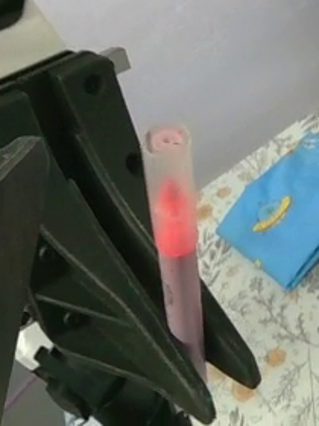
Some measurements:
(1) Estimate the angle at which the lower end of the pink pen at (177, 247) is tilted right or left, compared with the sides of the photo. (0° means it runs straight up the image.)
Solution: 6 degrees right.
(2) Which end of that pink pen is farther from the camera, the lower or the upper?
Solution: Lower.
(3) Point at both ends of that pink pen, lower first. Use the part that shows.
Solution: (191, 379) and (164, 126)
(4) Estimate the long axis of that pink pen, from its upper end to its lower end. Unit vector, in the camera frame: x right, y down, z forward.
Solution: (0.09, 0.68, 0.72)
